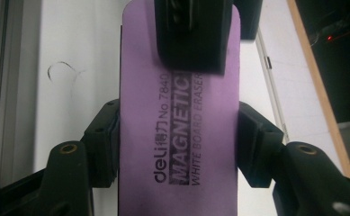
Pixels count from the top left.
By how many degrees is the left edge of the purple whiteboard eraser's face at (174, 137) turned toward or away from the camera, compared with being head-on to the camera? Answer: 5 deg toward.
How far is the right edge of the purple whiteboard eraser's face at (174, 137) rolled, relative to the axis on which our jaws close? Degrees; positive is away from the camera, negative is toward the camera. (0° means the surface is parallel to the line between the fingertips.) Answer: 0
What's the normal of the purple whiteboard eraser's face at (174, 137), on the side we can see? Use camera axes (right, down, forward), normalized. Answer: x=0.09, y=0.05, z=-0.99
